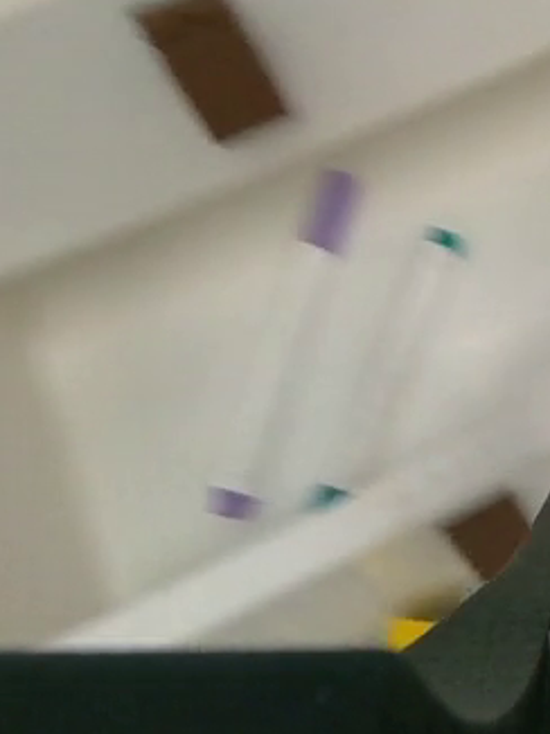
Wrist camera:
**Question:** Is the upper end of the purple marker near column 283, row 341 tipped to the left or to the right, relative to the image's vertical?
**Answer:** right

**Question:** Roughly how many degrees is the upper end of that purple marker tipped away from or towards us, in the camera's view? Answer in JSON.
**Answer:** {"direction": "away", "degrees": 7}

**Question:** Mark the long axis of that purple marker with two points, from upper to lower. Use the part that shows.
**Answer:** column 345, row 172 and column 220, row 515

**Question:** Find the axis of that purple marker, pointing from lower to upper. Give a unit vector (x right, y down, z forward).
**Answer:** x=0.32, y=-0.94, z=0.09

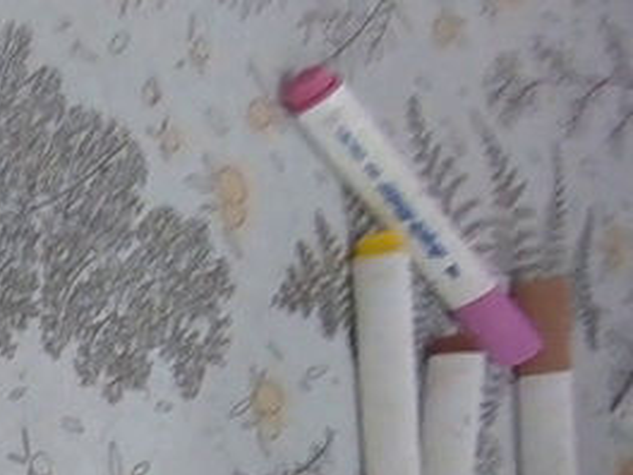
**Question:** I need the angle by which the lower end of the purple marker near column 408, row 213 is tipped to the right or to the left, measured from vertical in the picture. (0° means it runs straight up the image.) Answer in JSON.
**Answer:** {"direction": "right", "degrees": 38}

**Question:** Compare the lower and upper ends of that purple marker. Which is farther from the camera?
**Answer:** lower

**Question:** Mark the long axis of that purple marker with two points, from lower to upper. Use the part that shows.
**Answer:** column 524, row 360 and column 297, row 71

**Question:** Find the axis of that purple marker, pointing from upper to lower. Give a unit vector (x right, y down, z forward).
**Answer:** x=0.52, y=0.68, z=0.51

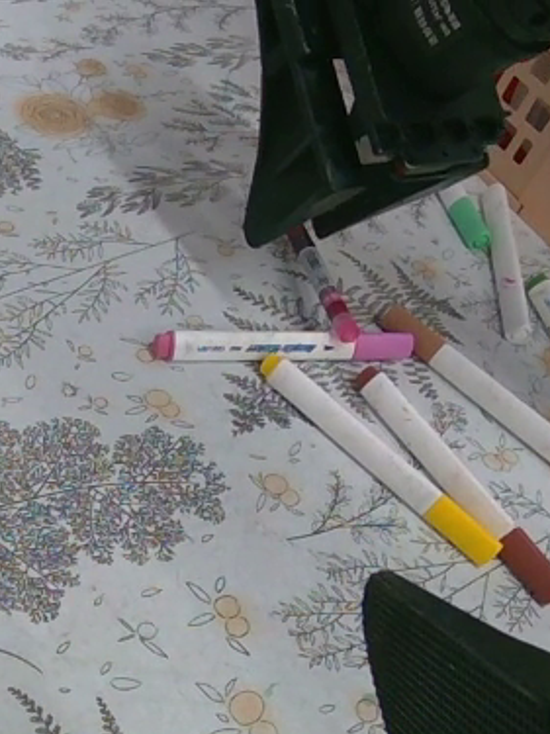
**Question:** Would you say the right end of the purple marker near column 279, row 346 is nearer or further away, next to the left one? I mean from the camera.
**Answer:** further away

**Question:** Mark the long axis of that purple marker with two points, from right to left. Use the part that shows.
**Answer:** column 413, row 348 and column 151, row 344

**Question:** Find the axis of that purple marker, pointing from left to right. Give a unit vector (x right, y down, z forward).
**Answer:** x=0.91, y=0.02, z=0.42

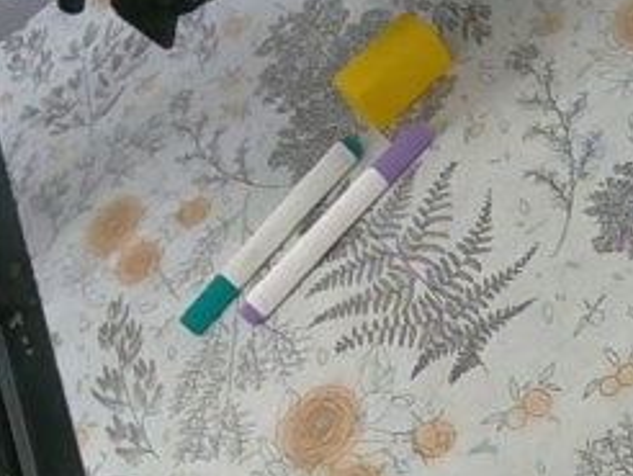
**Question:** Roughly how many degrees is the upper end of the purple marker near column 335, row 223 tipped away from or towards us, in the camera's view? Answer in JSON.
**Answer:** {"direction": "away", "degrees": 5}

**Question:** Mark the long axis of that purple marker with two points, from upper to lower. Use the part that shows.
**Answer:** column 428, row 127 and column 243, row 318

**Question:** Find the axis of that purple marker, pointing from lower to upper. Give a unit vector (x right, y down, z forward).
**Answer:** x=0.69, y=-0.72, z=0.07

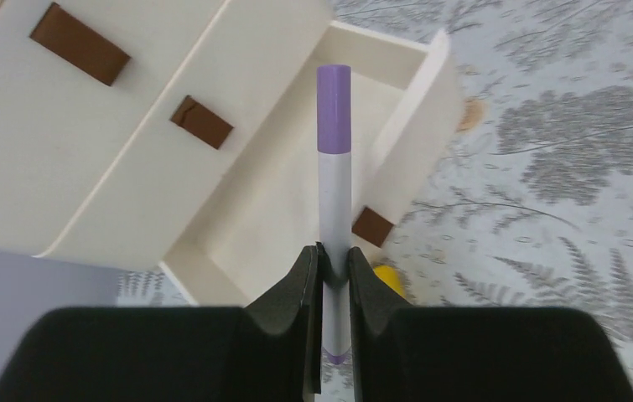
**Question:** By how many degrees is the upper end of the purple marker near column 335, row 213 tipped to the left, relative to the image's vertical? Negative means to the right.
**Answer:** 1

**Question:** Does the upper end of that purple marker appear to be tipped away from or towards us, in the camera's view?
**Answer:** towards

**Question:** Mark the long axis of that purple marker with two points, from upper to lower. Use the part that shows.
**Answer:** column 333, row 64 and column 338, row 363

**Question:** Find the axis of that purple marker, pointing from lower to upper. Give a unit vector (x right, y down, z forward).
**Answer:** x=-0.03, y=-0.99, z=-0.17

